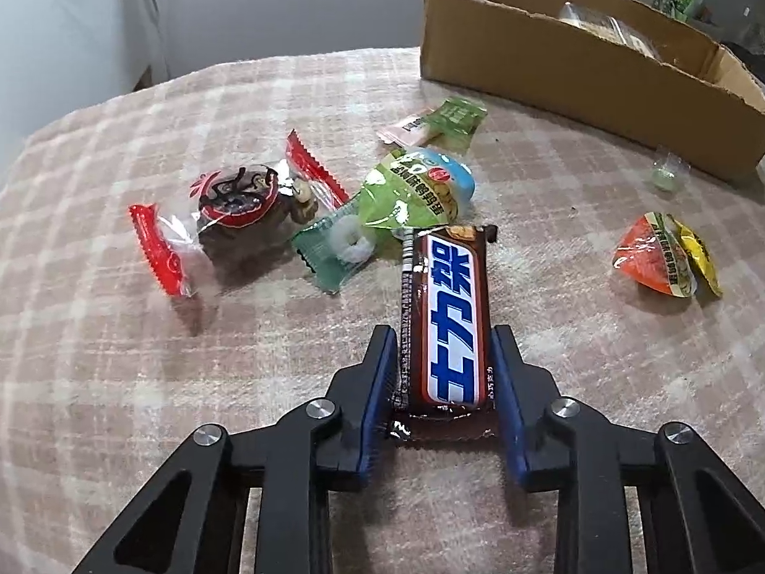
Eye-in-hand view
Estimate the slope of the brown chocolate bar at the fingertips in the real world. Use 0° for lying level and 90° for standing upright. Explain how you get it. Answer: Ends: upper x=440, y=226; lower x=451, y=439
Axis, lower to upper (right, down, forward): x=0.02, y=-0.92, z=0.39
Up: x=-0.01, y=-0.51, z=-0.86
Result: 8 deg.
